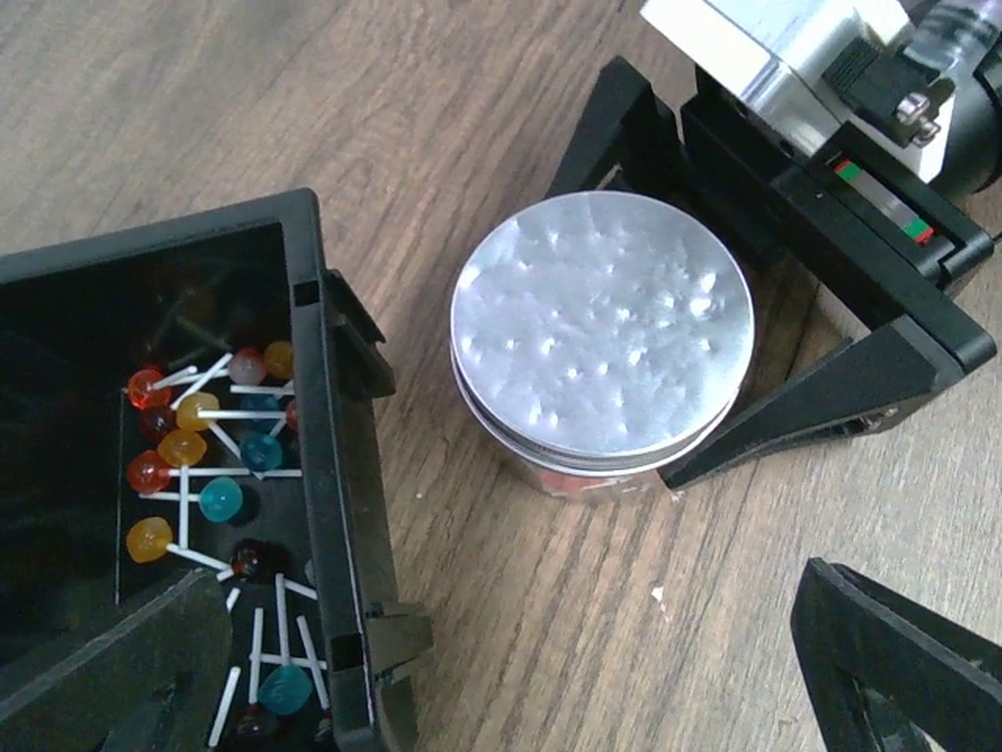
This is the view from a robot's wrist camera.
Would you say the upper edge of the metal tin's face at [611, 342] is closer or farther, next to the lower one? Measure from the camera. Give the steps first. Normal (right, down, forward): (-0.09, -0.35, -0.93)
Result: Farther
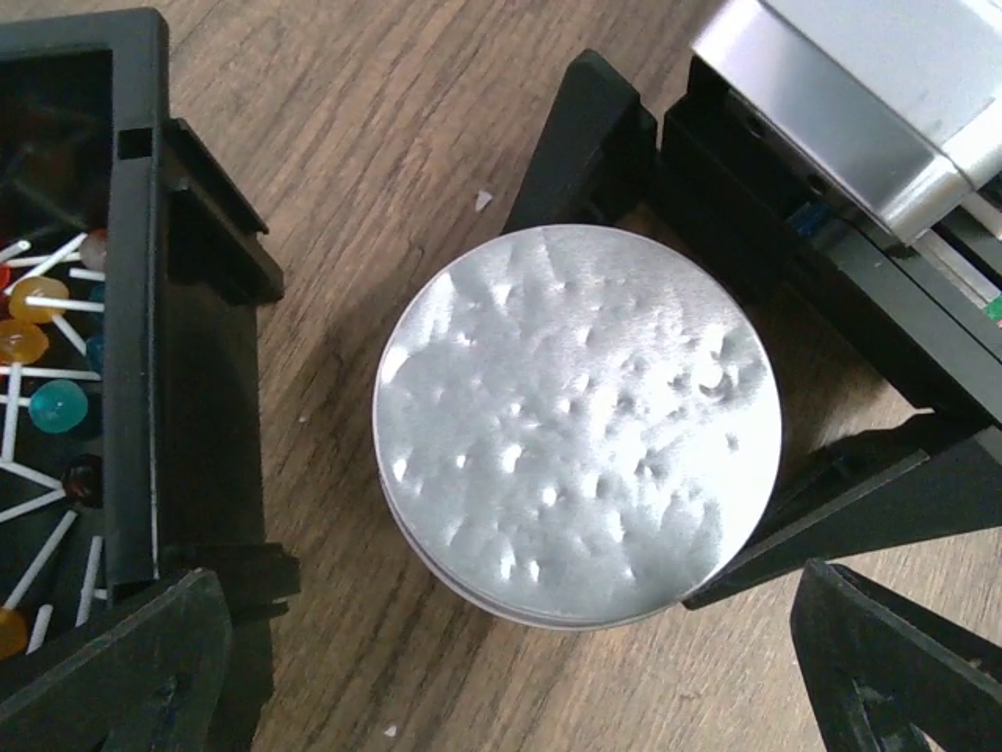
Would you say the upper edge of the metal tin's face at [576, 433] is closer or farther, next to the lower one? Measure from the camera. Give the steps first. Normal (right, down, forward): (0.03, -0.32, -0.95)
Result: Farther
